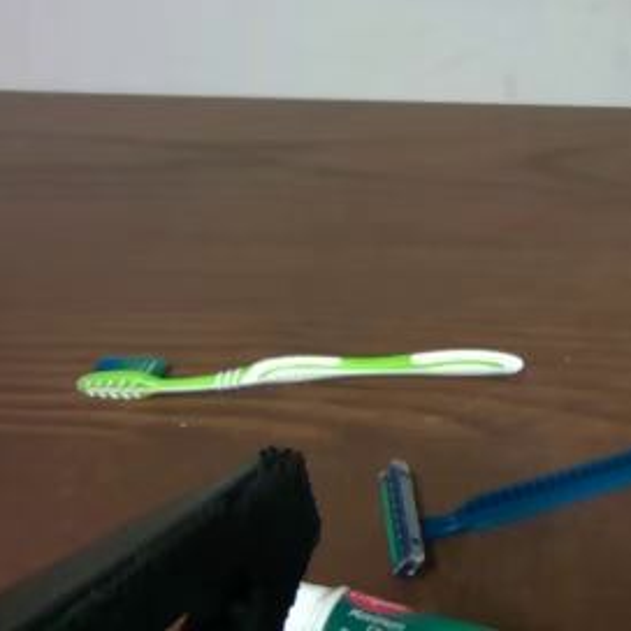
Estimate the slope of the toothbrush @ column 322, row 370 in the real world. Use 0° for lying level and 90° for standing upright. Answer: 0°
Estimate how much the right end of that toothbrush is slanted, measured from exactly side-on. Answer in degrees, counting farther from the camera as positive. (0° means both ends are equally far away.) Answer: -14
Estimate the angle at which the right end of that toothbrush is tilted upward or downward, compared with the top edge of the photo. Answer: up by 4°
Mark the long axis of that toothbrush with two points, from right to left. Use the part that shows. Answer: column 523, row 357 and column 77, row 385
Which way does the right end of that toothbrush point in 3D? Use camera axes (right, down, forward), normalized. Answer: [0.97, -0.03, -0.24]
